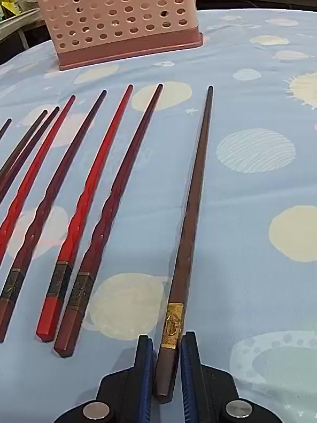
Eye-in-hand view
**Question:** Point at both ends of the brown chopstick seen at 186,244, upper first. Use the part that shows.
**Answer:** 210,86 and 160,403

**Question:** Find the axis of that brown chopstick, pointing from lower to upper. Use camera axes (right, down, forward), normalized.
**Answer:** (0.18, -0.72, 0.67)

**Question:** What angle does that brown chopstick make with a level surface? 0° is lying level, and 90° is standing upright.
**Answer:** 1 degree

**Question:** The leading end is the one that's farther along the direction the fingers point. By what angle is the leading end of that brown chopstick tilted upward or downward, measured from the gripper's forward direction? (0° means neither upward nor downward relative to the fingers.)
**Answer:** Upward by 41 degrees

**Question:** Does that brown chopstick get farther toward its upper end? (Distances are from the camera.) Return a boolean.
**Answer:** True

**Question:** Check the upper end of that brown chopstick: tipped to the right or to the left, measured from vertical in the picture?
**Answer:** To the right

